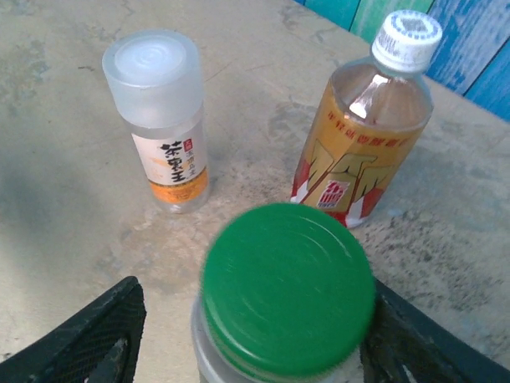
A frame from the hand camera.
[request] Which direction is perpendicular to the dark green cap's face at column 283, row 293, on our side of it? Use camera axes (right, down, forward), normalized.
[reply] [-0.01, -0.54, -0.84]
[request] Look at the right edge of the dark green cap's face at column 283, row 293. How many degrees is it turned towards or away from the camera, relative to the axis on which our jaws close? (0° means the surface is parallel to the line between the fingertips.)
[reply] towards the camera by 1 deg
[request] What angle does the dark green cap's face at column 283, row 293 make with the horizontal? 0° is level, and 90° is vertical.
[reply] 5 deg
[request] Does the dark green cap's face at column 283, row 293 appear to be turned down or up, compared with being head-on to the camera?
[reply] up
